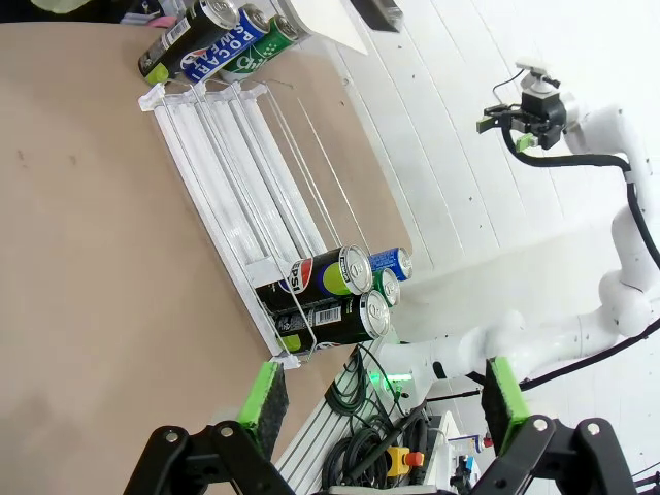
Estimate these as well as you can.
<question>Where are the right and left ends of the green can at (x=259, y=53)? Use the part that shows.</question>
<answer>(x=293, y=26) and (x=226, y=82)</answer>
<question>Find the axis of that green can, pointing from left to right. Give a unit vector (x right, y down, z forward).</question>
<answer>(0.77, -0.31, -0.55)</answer>
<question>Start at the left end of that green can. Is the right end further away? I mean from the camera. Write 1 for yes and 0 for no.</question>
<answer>0</answer>
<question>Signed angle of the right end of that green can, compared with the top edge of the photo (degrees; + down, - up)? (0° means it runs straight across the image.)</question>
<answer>-40</answer>
